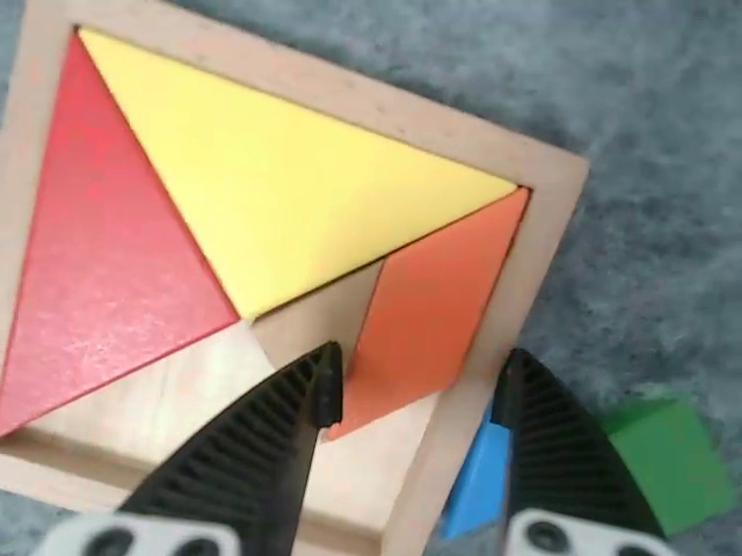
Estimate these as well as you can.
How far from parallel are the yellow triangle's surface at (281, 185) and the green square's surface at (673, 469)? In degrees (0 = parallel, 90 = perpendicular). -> 3 deg.
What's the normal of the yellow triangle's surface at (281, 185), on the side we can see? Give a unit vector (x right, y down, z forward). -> x=0.01, y=0.26, z=-0.97
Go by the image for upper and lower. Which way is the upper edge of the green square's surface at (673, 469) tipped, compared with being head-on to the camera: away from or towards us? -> Towards.
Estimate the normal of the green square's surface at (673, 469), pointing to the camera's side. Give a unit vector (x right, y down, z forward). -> x=0.02, y=0.21, z=-0.98
